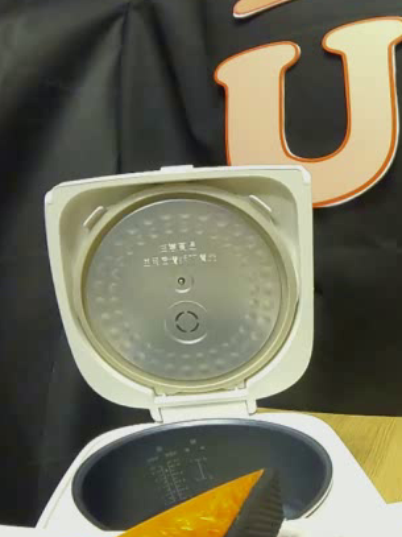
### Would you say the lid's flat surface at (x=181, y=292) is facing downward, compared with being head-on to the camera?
Yes

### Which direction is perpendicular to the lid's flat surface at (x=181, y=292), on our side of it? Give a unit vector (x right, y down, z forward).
x=-0.03, y=0.23, z=-0.97

